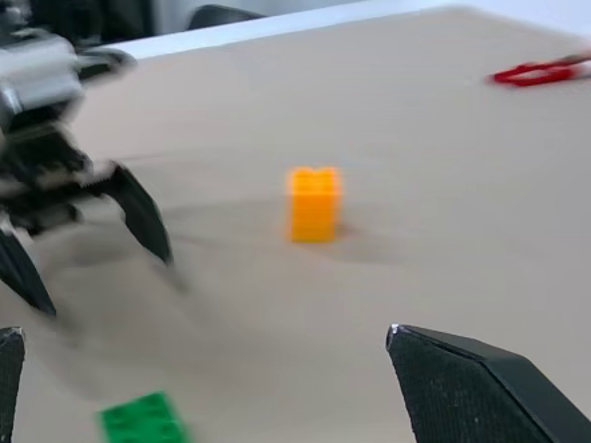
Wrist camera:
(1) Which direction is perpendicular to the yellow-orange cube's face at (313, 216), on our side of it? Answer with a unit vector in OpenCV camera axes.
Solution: (0.02, 0.49, -0.87)
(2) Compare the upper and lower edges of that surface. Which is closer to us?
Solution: Upper
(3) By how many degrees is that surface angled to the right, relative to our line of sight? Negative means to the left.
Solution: 3
